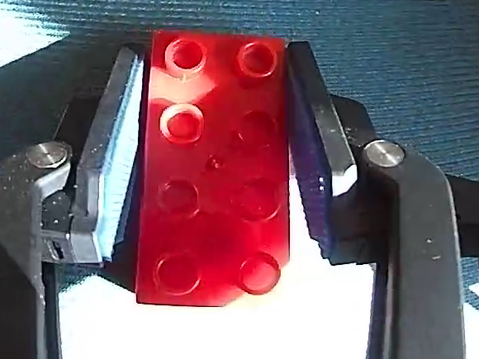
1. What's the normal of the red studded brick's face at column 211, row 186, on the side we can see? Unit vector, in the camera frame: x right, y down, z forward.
x=0.14, y=-0.10, z=-0.99
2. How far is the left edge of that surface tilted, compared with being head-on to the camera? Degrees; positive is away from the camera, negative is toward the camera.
-5
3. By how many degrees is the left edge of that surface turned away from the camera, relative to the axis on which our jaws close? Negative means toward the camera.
-4
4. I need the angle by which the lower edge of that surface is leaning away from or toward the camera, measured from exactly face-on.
5 deg toward
